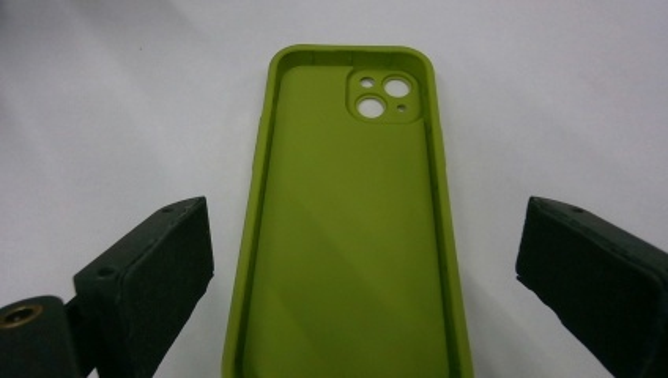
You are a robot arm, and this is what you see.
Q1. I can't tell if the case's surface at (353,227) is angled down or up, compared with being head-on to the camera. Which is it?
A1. up

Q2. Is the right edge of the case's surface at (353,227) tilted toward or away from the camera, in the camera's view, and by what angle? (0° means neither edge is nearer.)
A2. away from the camera by 3 deg

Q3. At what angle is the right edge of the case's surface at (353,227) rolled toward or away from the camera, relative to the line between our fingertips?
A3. toward the camera by 1 deg

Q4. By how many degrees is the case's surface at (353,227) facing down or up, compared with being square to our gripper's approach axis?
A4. up by 44 deg

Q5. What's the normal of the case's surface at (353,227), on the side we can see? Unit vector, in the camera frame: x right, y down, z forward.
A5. x=-0.01, y=-0.45, z=-0.90

